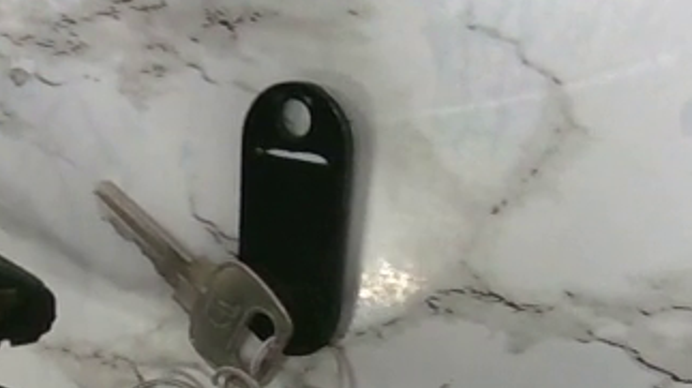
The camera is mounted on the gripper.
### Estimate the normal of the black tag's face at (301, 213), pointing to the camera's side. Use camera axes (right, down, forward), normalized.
x=-0.45, y=0.14, z=-0.88

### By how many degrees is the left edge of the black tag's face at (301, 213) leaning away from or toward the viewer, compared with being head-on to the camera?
Away from the viewer by 30 degrees.

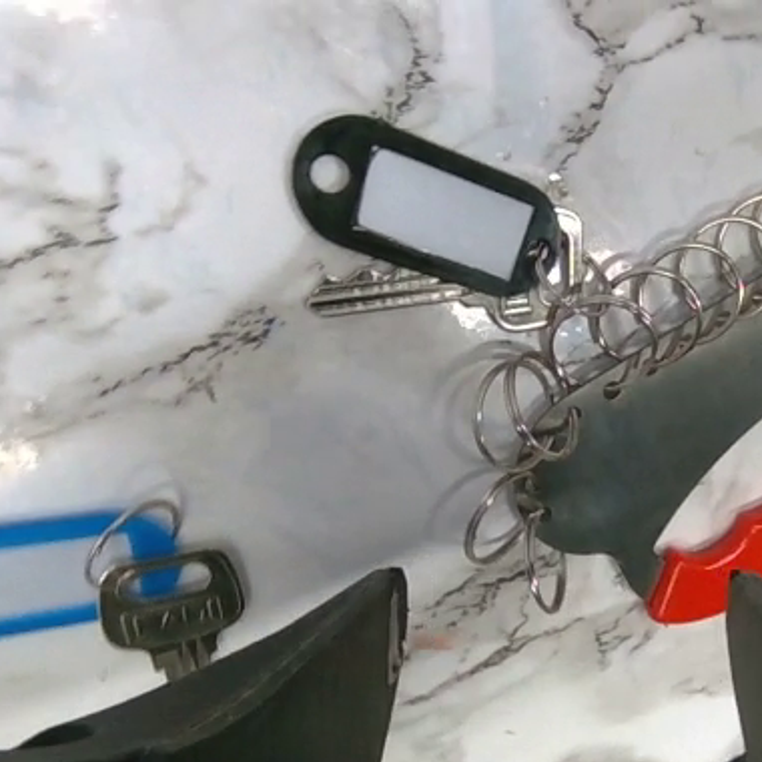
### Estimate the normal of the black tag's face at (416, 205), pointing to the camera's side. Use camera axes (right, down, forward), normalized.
x=0.19, y=0.25, z=-0.95

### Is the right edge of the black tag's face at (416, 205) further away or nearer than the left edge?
Further away.

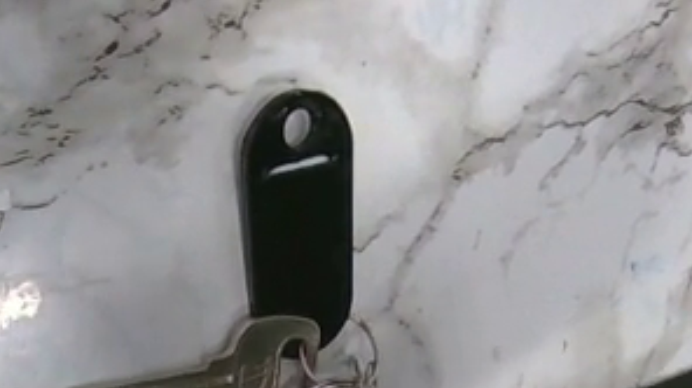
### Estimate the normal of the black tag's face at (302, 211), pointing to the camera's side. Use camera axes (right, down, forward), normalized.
x=0.62, y=0.11, z=-0.77

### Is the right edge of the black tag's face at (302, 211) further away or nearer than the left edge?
Further away.

